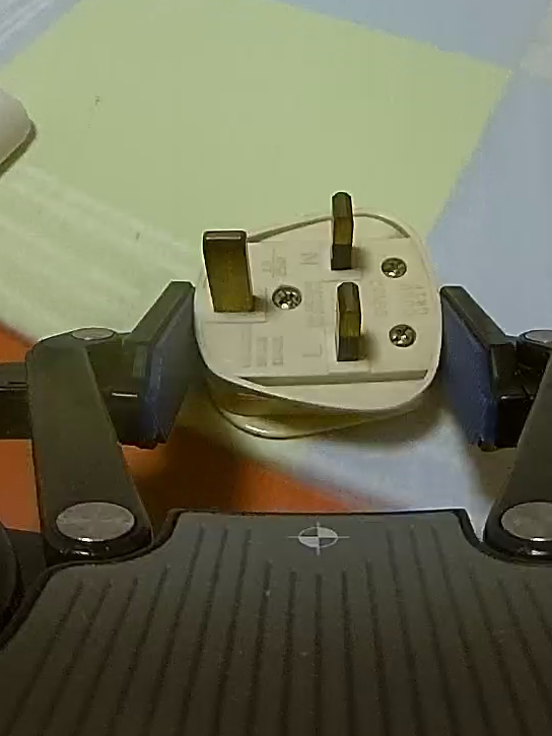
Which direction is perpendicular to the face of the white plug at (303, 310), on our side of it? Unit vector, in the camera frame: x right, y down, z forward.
x=-0.05, y=-0.38, z=-0.92
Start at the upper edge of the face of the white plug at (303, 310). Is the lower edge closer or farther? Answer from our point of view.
Closer
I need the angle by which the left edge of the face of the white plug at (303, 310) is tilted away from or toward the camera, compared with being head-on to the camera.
2° away from the camera
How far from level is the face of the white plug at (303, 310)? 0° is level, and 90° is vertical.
4°
